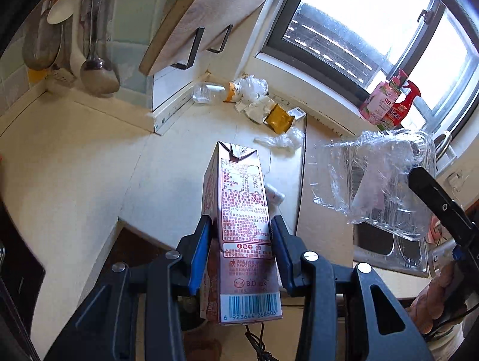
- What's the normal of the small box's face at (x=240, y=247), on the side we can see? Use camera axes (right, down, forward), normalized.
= [0.26, -0.54, -0.80]
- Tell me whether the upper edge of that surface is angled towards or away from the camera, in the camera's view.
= away from the camera
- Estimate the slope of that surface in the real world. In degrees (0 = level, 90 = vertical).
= 3°
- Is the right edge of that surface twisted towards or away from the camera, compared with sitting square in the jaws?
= away from the camera
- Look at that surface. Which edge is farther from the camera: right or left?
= the right edge
